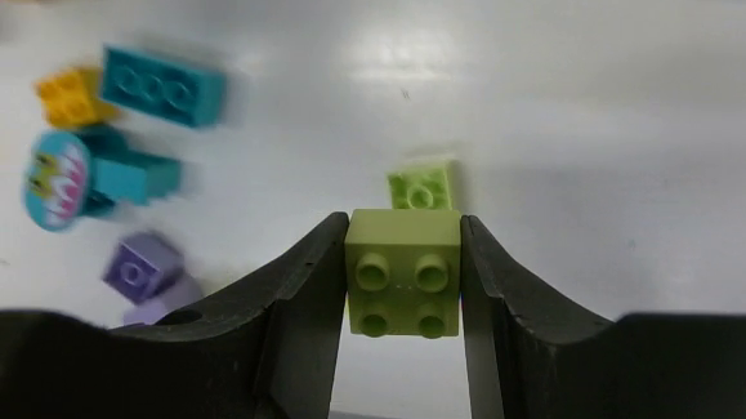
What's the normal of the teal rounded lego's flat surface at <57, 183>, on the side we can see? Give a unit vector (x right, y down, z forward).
[-0.26, 0.25, -0.93]
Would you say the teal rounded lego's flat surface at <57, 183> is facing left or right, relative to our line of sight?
Left
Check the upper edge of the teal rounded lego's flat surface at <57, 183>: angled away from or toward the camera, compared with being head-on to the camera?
Toward
